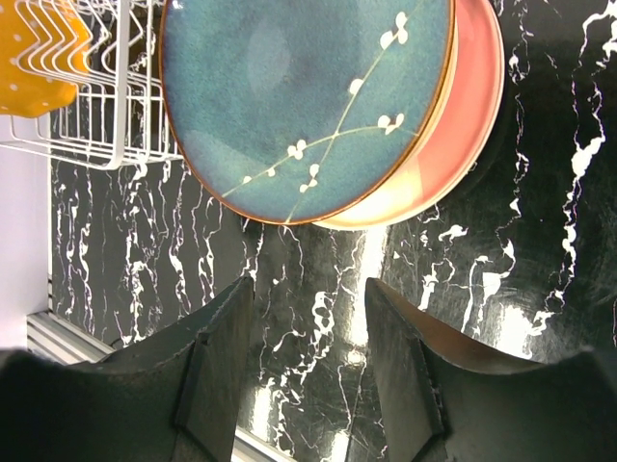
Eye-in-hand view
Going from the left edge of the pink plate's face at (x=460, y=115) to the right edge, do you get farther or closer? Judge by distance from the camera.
Closer
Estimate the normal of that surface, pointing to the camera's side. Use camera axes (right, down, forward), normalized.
[-0.61, 0.05, -0.79]
